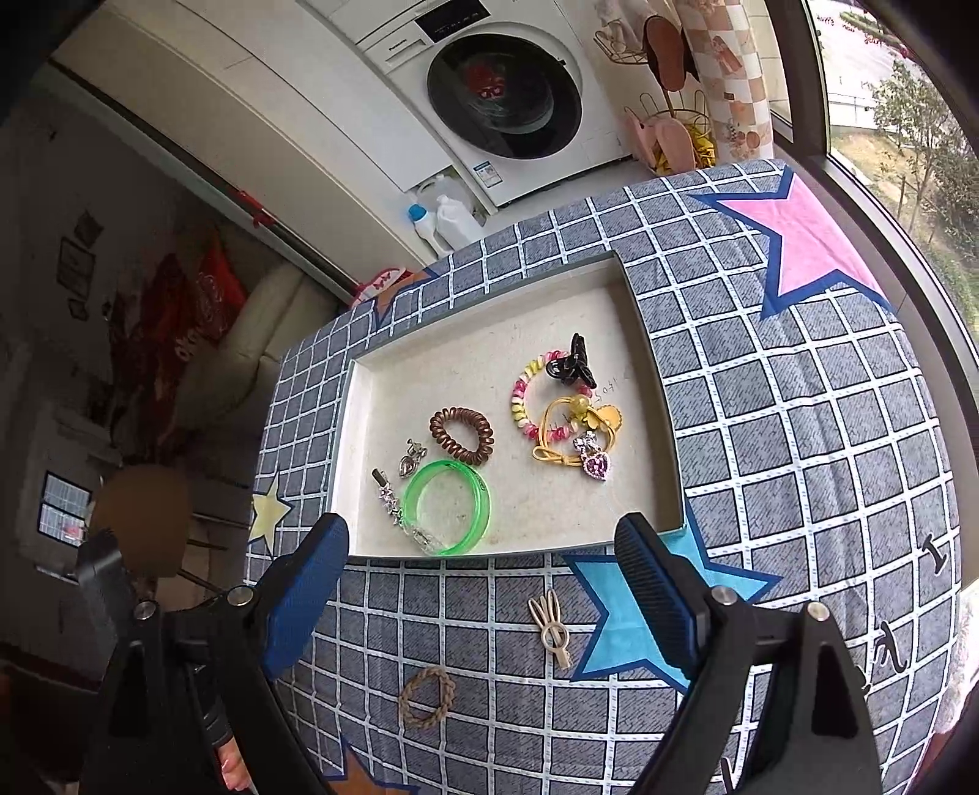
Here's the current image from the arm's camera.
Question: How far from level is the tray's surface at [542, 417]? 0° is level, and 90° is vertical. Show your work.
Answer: Normal (right, down, forward): x=-0.50, y=-0.41, z=-0.76
Up: x=-0.50, y=-0.40, z=-0.77
Result: 1 deg

